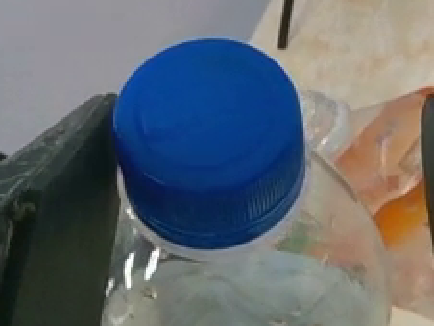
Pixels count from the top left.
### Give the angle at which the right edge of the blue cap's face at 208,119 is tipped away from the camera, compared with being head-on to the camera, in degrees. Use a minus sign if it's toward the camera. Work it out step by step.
Normal (right, down, forward): [-0.06, -0.37, -0.93]
Result: -4

